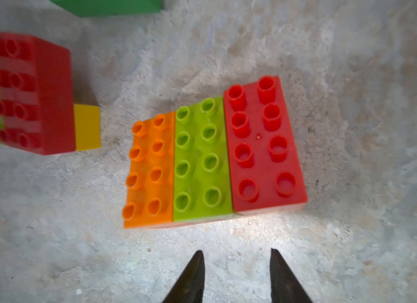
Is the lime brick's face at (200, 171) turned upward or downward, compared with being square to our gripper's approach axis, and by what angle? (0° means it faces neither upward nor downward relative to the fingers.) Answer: Upward by 42 degrees.
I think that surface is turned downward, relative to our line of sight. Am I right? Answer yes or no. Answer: No.
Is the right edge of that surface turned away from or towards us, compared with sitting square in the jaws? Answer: Towards us.
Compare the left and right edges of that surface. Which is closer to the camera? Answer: The right edge.
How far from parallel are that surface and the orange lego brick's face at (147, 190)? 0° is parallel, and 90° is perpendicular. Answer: 2 degrees.
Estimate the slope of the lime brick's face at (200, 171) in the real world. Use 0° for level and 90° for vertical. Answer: 27 degrees.
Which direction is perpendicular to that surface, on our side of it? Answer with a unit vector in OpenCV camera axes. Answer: x=-0.42, y=-0.30, z=-0.85
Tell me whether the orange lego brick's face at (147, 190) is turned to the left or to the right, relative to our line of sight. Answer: To the left.
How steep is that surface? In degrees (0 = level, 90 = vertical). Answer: 28 degrees.
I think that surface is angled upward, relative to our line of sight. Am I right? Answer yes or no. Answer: Yes.
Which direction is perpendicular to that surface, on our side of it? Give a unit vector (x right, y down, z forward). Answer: x=-0.45, y=-0.31, z=-0.84
